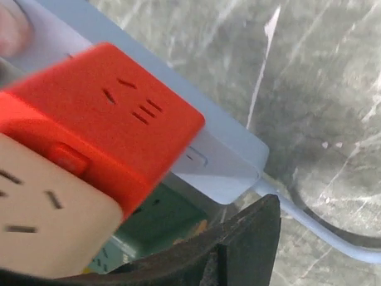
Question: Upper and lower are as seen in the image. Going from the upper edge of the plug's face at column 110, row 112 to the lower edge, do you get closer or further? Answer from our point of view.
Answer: closer

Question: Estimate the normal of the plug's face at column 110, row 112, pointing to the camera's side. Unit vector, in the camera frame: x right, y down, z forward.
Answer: [0.34, -0.56, -0.76]

